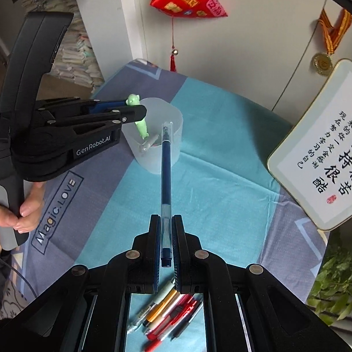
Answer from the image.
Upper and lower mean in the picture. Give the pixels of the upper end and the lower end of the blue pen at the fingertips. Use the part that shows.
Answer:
x=165, y=122 and x=166, y=267
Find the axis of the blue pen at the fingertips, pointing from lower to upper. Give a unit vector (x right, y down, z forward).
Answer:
[-0.04, -0.79, 0.62]
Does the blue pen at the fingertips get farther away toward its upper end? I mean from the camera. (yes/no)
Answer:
yes
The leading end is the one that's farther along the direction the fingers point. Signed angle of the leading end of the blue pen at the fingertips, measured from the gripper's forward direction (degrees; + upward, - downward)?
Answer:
36
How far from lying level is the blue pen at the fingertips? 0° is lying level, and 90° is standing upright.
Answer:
18°
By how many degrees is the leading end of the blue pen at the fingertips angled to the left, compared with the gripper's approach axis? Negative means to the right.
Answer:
0
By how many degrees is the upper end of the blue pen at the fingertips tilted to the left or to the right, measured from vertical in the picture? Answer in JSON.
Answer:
{"direction": "left", "degrees": 1}
